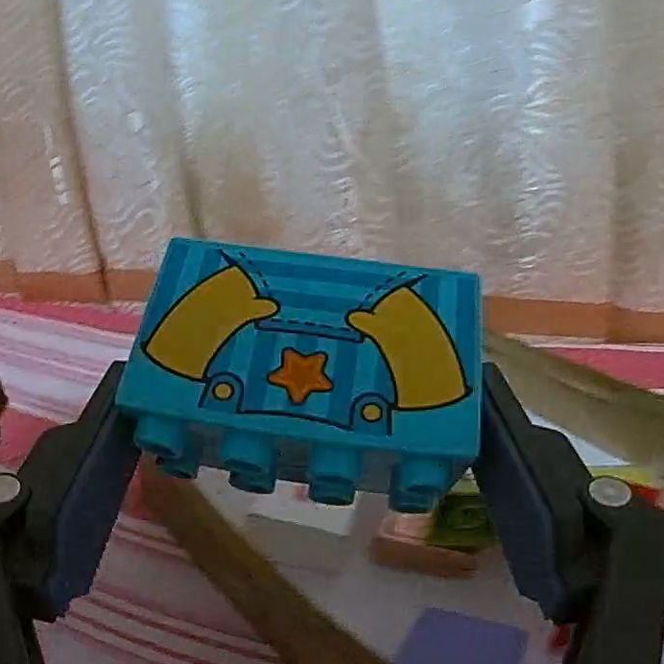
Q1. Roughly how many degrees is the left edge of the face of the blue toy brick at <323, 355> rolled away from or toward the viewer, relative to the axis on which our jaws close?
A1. Away by 2°.

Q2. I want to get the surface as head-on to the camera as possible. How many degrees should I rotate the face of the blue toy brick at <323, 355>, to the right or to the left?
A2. Turn it left by 1°.

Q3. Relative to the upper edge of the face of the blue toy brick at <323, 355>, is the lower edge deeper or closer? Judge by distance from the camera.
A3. Closer.

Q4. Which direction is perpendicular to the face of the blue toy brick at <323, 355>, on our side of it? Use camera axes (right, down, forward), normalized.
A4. (0.02, -0.48, -0.88)

